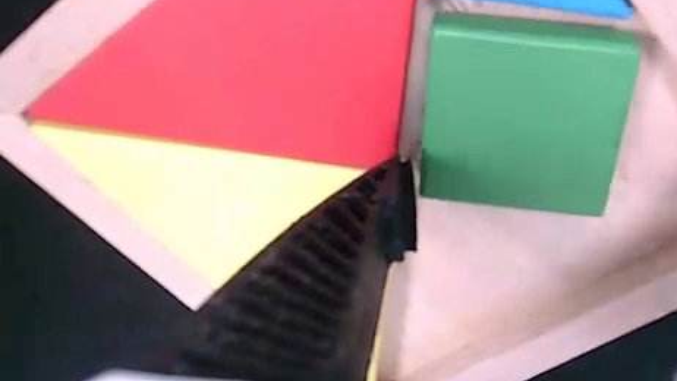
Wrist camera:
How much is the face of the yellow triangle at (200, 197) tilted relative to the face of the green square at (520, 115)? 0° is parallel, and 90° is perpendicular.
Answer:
1 degree.
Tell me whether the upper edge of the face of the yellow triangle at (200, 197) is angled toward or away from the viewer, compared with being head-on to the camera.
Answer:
Toward.
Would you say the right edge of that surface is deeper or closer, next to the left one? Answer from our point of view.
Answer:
Closer.
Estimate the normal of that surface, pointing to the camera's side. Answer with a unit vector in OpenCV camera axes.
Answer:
[-0.17, 0.58, -0.80]
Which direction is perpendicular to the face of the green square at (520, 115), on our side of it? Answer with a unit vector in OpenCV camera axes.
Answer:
[-0.18, 0.59, -0.79]
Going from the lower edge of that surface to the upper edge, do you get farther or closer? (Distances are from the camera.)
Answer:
Closer.
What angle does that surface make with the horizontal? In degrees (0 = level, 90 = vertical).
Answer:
1 degree.
